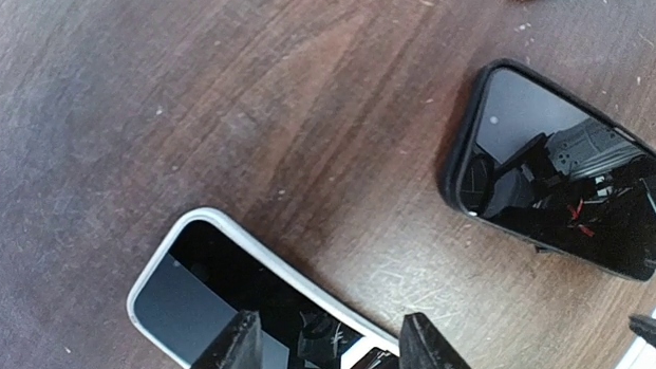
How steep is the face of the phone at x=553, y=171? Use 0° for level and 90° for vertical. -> 0°
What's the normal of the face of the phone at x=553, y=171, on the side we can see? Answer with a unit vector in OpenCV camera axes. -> x=0.00, y=0.06, z=-1.00
